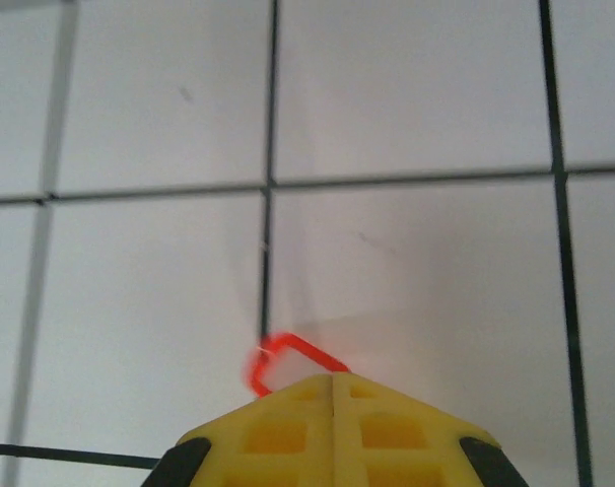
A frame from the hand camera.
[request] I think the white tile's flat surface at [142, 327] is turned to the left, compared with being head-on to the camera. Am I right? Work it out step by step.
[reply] Normal (right, down, forward): [-0.23, -0.18, -0.96]
Result: yep
